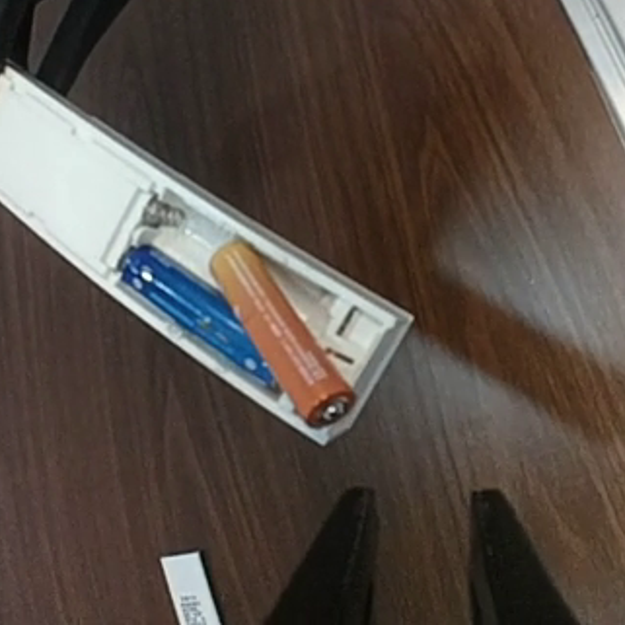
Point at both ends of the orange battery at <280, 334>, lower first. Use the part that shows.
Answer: <335, 421> and <227, 245>
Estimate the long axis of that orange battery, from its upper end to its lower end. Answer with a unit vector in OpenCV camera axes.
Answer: x=0.48, y=0.72, z=-0.51
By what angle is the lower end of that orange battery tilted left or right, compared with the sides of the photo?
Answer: 32 deg right
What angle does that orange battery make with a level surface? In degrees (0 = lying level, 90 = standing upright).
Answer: 6 deg
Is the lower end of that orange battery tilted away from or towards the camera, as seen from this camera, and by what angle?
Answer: 31 deg towards
